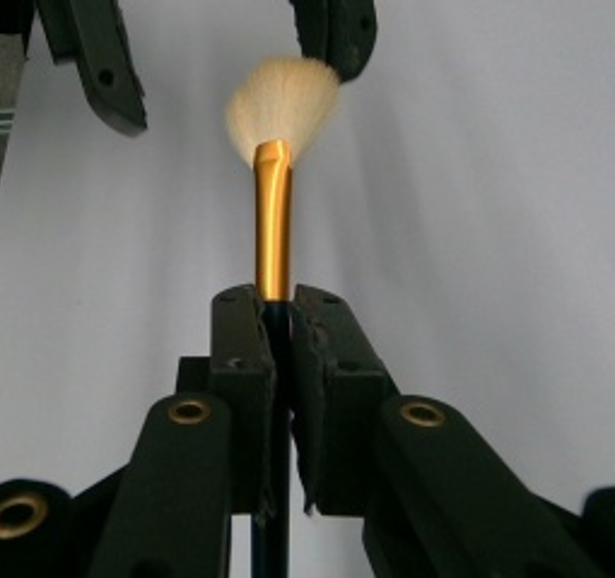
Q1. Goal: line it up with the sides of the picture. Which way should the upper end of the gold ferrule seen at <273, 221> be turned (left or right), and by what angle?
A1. 0 degrees

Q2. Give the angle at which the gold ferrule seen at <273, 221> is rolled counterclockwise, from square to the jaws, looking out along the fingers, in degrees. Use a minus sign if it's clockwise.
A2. 1

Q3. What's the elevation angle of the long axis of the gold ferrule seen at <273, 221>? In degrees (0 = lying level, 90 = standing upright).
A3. 39 degrees

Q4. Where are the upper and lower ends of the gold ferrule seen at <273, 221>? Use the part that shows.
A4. <273, 140> and <274, 300>

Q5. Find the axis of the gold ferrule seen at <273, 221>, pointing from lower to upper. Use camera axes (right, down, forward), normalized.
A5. (0.01, -0.99, -0.15)

